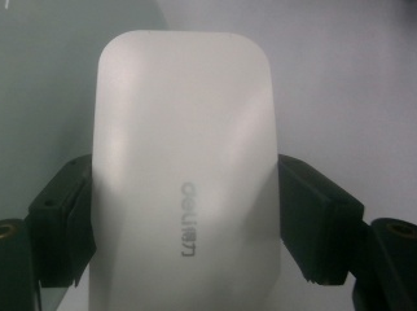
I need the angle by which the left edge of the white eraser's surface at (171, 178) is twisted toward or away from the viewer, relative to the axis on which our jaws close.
0°

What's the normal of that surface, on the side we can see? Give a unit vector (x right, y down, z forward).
x=0.17, y=-0.16, z=-0.97

